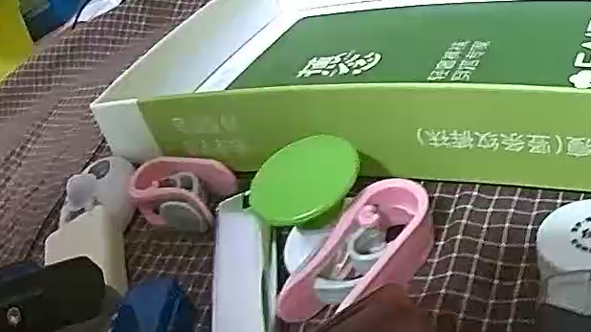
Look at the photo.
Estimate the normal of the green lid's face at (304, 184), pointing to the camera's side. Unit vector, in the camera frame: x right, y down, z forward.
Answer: (-0.38, -0.72, -0.58)
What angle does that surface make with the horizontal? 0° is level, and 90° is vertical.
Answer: 4 deg.
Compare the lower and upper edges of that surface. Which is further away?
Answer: The upper edge.
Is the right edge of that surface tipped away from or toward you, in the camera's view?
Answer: Toward me.
